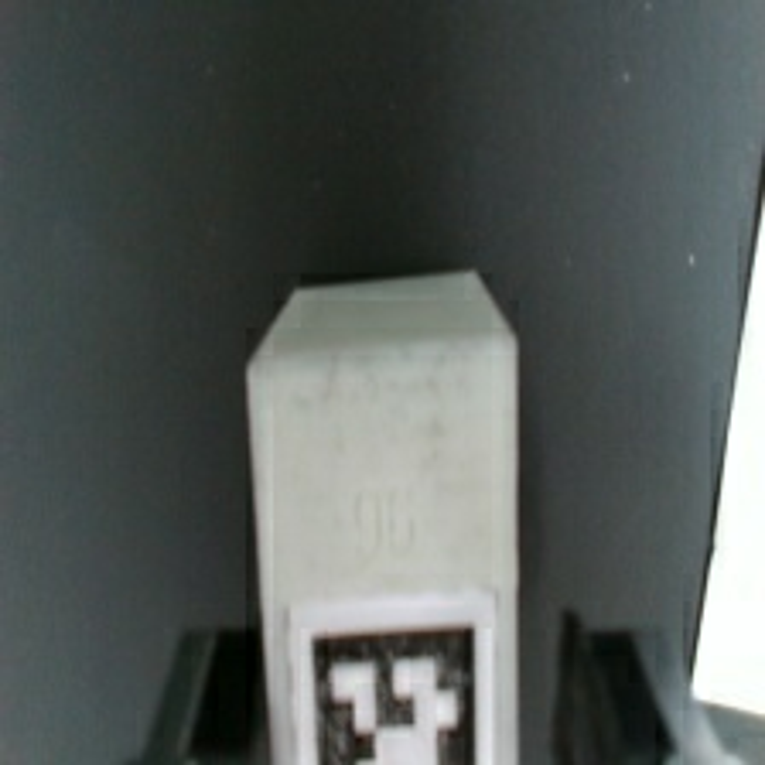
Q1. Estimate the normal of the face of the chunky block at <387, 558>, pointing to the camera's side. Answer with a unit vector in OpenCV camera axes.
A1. x=-0.02, y=0.24, z=-0.97

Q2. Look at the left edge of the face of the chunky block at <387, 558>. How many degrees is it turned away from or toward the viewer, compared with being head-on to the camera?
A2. 1 degree away

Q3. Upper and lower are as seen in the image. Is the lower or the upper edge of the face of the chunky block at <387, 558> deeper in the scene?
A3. Lower

